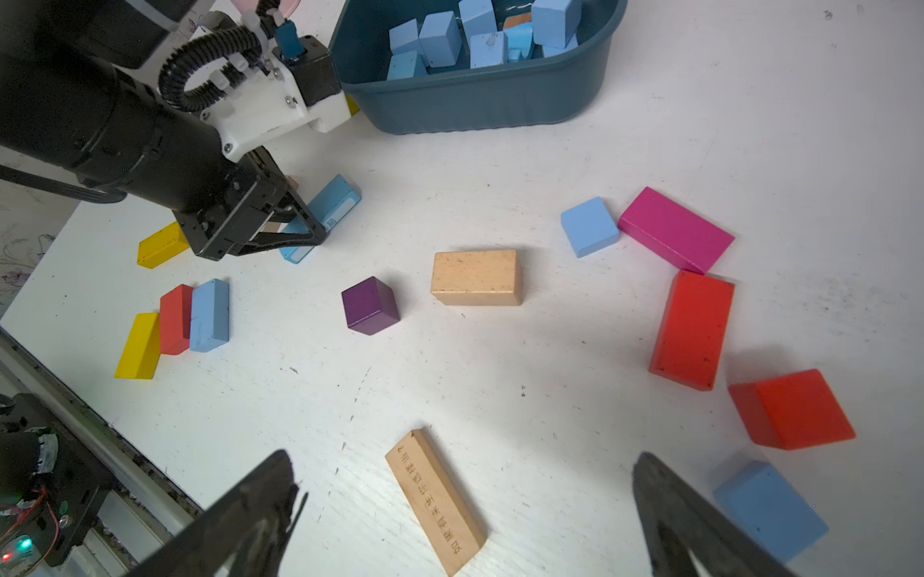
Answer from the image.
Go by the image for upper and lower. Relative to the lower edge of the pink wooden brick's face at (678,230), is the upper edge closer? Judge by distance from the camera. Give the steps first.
Normal (right, down, forward): [-0.28, -0.33, -0.90]
Result: no
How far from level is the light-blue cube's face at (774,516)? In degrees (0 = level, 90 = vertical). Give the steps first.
Normal (right, down, forward): [-0.22, -0.31, -0.92]
Up: [-0.28, -0.32, -0.90]
Result: 3 degrees
